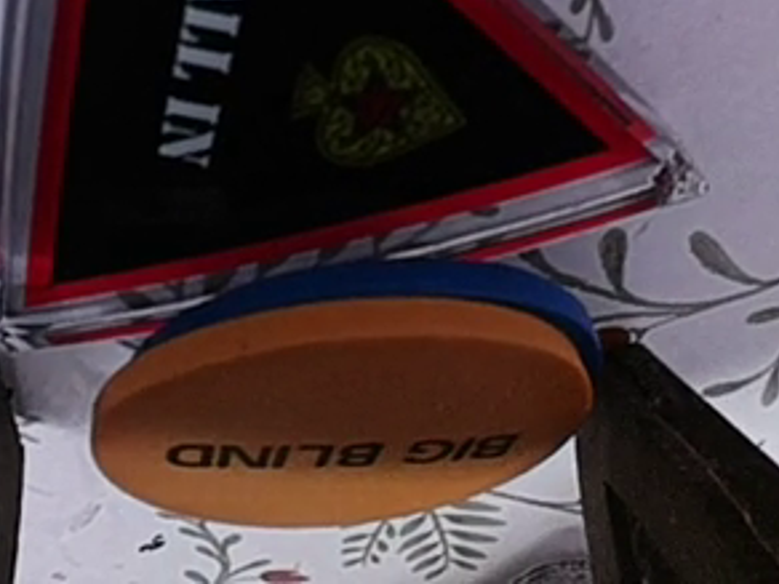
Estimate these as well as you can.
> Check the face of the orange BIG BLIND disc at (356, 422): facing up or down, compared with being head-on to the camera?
Down.
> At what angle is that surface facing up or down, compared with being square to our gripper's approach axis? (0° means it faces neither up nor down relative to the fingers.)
Down by 2°.
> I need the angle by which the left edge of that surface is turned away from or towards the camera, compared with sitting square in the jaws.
Towards by 2°.
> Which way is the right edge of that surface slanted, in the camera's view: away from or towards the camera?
Away.
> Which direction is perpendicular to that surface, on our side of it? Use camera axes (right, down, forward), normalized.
x=0.12, y=0.76, z=-0.64
